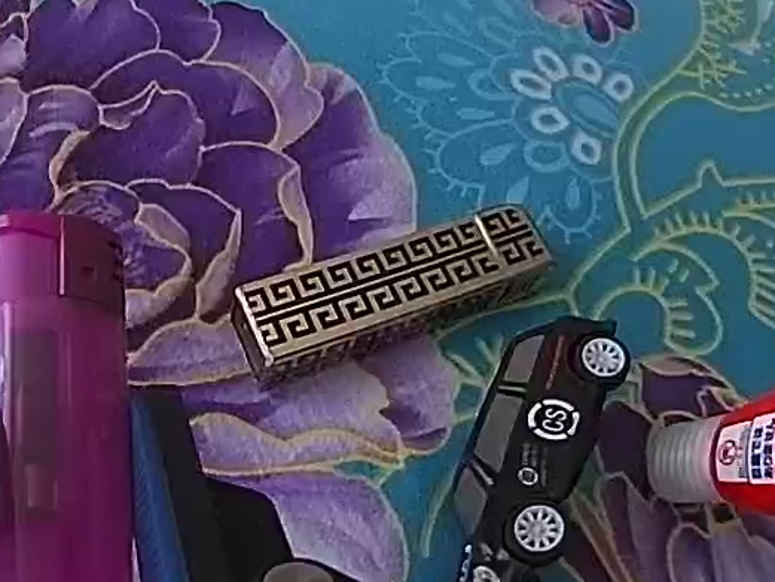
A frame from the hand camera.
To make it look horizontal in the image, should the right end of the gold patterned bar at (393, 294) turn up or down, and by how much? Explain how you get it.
Ends: right (545, 239); left (239, 345)
Result: turn it down by 19°
